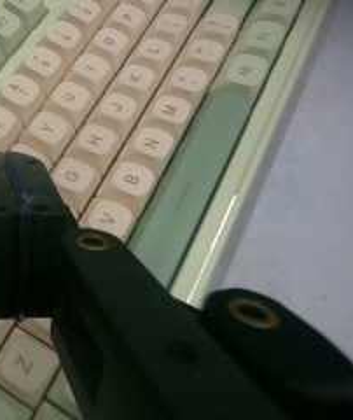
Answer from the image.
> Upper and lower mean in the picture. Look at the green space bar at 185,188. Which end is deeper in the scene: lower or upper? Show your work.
Ends: lower 142,275; upper 233,91
Axis, upper to lower (right, down, forward): [-0.34, 0.77, -0.54]
Result: The upper end.
